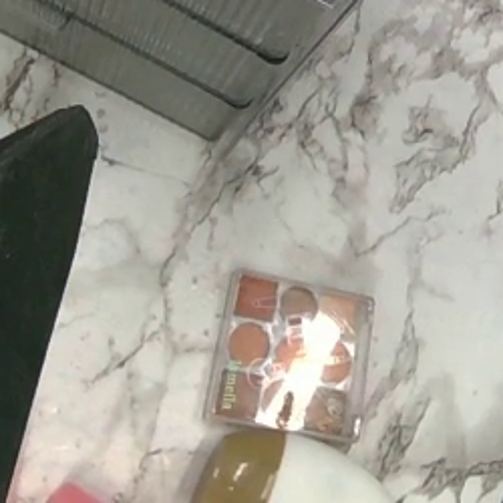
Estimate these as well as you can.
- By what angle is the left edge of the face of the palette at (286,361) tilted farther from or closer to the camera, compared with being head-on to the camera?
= 16 degrees closer to the camera
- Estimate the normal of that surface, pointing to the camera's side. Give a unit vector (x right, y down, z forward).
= [0.24, -0.18, -0.96]
